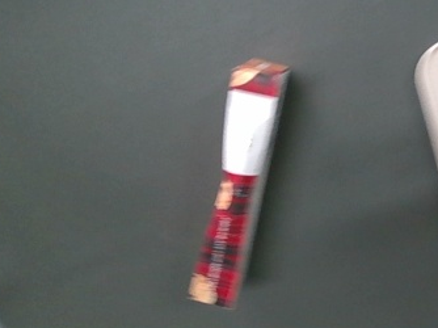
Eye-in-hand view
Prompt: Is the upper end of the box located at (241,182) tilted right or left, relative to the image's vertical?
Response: right

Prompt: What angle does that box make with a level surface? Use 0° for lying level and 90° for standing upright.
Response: 2°

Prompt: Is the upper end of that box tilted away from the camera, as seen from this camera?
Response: no

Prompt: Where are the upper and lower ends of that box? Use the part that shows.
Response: (266,61) and (215,305)

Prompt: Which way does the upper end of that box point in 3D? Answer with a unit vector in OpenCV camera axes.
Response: x=0.18, y=-0.94, z=-0.29

